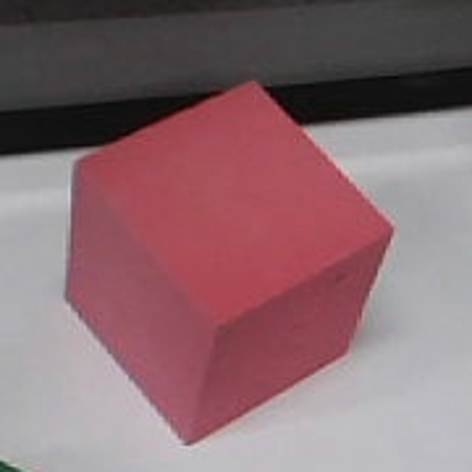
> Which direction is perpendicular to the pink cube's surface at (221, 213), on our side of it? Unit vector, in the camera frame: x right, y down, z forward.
x=0.13, y=-0.62, z=-0.78
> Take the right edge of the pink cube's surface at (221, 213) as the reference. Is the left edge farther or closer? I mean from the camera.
closer
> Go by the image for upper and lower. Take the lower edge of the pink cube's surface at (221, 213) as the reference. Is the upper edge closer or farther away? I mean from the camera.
farther away
